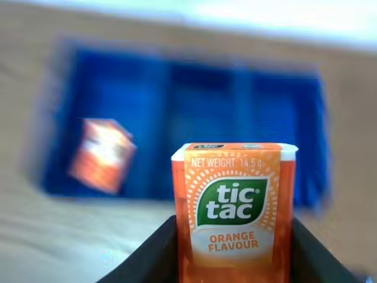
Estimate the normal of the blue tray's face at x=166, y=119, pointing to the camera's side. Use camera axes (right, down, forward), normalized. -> [0.01, -0.26, -0.97]
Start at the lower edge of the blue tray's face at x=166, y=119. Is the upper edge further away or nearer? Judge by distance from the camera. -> further away
